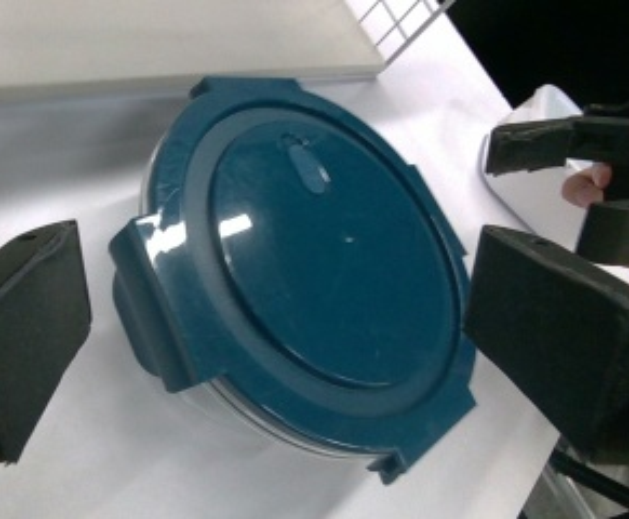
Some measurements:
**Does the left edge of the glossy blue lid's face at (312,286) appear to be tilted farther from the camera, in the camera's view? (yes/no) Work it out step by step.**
Normal (right, down, forward): [0.59, -0.41, -0.69]
Result: no

